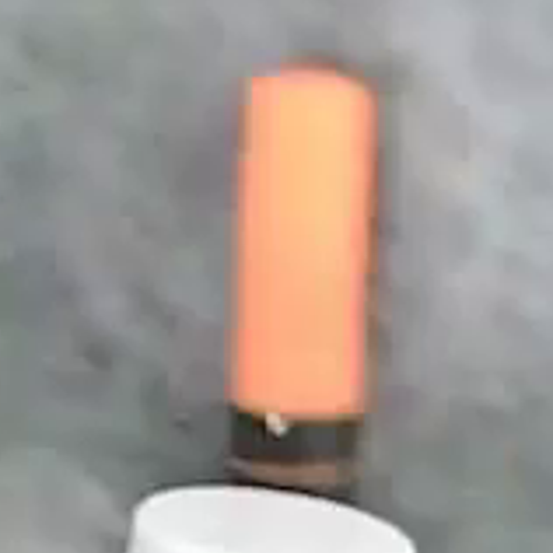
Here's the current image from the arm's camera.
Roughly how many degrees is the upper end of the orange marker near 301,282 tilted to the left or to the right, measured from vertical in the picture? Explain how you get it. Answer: Ends: upper 311,67; lower 290,492
Result: 3° to the right
